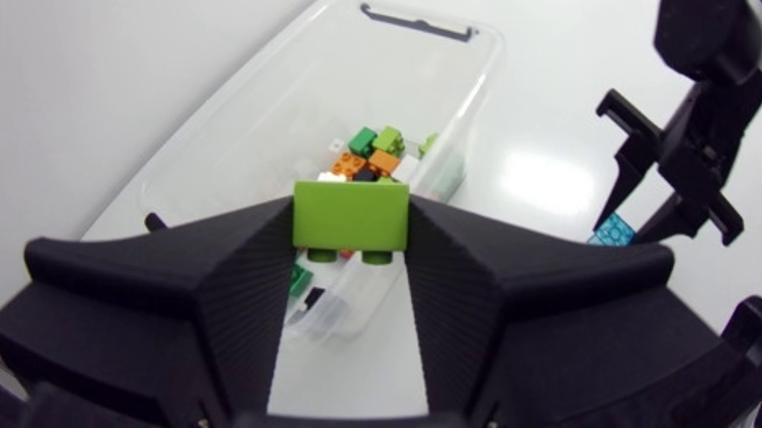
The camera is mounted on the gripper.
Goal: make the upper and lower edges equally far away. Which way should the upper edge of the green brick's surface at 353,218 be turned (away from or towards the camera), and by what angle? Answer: Turn it away from the camera by 9 degrees.
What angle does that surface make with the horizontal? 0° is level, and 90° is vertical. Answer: 37 degrees.
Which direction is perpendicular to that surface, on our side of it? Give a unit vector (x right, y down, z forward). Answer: (0.05, 0.15, -0.99)
